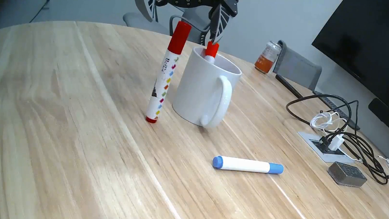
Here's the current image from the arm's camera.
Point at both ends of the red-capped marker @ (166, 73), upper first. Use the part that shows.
(186, 22) and (150, 122)
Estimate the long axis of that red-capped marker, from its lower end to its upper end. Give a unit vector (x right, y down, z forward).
[0.38, -0.87, -0.32]
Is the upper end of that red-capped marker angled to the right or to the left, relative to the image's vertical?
Right
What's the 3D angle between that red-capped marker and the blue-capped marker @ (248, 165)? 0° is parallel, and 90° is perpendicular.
88°
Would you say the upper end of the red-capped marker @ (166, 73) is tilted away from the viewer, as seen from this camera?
No
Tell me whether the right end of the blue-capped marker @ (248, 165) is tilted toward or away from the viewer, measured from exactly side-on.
Away
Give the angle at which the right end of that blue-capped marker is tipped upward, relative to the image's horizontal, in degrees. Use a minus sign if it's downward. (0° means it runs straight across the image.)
-7
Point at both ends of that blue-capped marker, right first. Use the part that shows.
(283, 169) and (212, 161)
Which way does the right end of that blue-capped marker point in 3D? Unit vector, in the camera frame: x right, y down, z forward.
[0.87, 0.18, 0.45]
